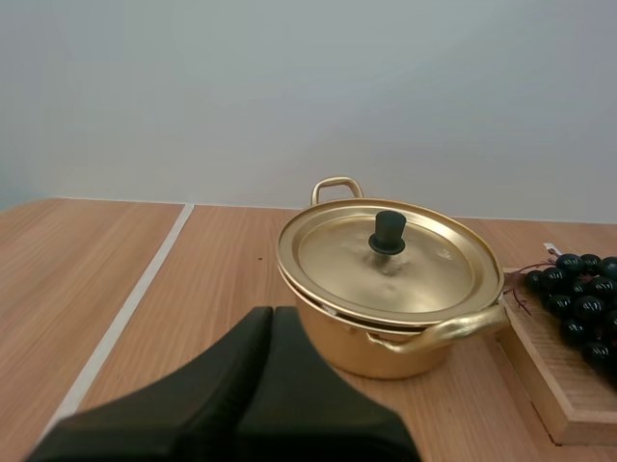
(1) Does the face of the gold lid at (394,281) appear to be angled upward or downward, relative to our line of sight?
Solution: Up
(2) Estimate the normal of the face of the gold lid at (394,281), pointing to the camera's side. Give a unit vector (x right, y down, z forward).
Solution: x=0.04, y=-0.87, z=-0.50
